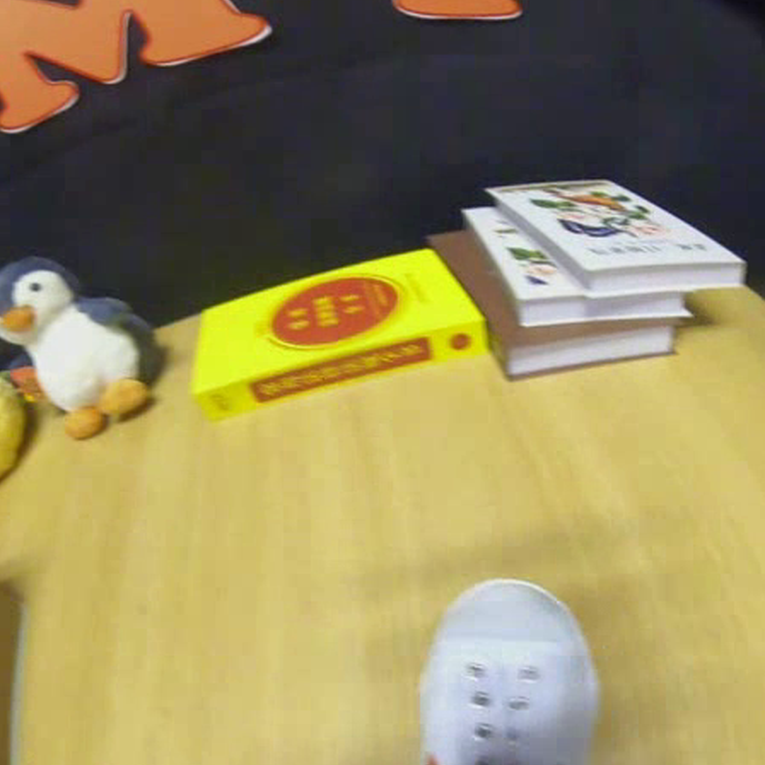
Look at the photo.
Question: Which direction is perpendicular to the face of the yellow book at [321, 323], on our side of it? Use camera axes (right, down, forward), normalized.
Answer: x=-0.23, y=-0.75, z=-0.62

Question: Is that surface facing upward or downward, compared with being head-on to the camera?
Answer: Upward

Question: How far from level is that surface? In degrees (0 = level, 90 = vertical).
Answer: 2°

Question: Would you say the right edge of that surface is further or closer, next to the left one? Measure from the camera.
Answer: Closer

